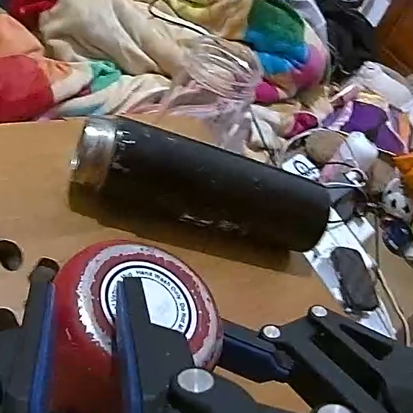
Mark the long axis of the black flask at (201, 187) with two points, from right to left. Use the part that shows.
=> (327, 227) and (74, 149)
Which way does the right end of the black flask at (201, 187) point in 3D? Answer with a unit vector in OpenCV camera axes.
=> x=0.89, y=0.26, z=0.38
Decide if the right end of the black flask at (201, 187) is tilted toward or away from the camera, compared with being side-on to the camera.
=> Away.
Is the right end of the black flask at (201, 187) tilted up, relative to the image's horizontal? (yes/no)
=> No.
